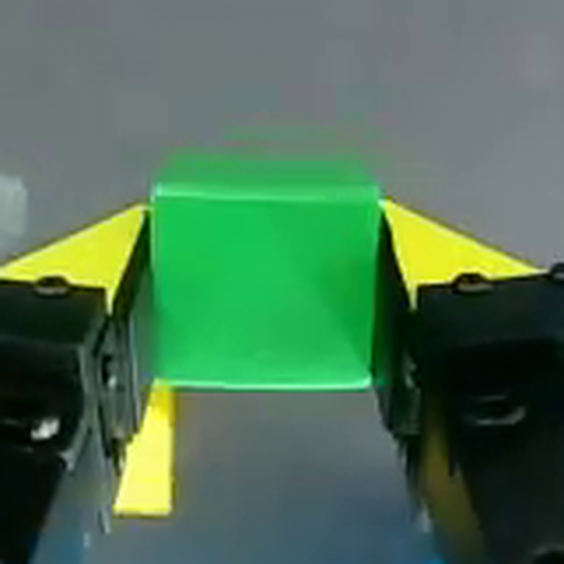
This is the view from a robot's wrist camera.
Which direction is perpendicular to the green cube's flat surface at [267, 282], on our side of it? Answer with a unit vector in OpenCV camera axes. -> [-0.01, 0.32, -0.95]
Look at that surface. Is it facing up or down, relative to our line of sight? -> down
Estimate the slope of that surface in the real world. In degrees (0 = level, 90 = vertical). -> 8 degrees
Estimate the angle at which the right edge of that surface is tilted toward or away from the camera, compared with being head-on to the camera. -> 2 degrees toward
